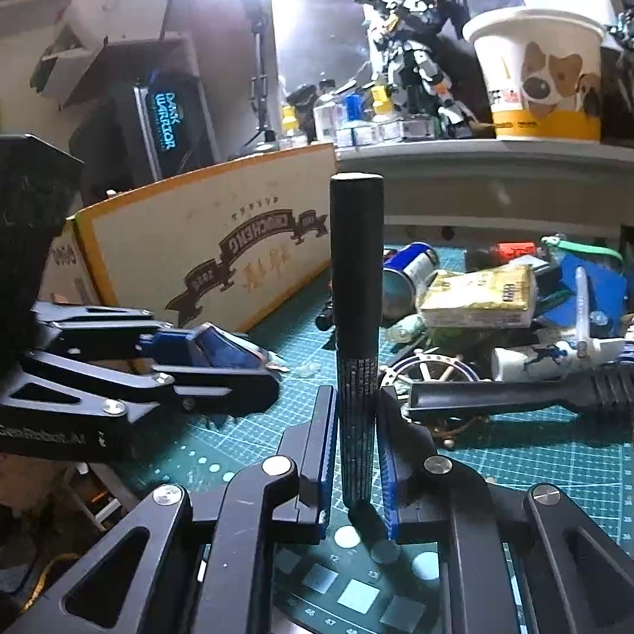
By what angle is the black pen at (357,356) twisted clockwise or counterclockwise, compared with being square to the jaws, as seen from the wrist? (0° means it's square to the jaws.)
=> counterclockwise by 1°
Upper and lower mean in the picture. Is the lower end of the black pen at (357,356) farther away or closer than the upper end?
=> farther away
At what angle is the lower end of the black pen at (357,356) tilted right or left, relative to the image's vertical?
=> 0°
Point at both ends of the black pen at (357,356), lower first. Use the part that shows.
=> (357,539) and (356,172)
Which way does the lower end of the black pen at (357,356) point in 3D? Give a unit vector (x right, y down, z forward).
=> [0.05, 0.90, 0.44]
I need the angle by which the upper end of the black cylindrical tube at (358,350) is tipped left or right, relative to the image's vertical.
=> 0°
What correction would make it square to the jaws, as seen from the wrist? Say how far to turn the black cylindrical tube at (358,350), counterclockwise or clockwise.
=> 0°
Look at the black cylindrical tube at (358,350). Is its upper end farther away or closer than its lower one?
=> closer
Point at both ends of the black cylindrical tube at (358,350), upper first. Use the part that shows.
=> (358,172) and (357,527)
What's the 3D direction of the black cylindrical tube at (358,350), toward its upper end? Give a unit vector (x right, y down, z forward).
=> [-0.05, -0.90, -0.44]
